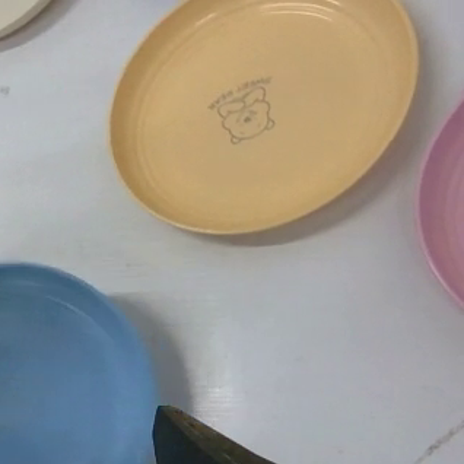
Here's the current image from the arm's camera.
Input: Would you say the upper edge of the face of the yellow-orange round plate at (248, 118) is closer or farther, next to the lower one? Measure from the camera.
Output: Farther.
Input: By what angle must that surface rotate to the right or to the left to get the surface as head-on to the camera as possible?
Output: Turn it right by 13 deg.
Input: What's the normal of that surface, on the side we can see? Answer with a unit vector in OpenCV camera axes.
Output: x=-0.19, y=-0.36, z=-0.91
